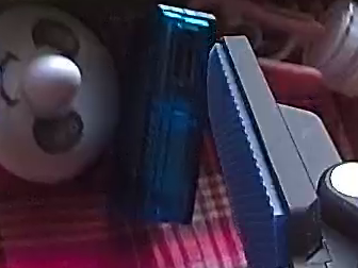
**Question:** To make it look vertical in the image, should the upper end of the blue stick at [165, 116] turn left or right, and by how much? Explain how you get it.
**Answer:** Ends: upper [178, 6]; lower [150, 225]
Result: Turn it 7 degrees left.

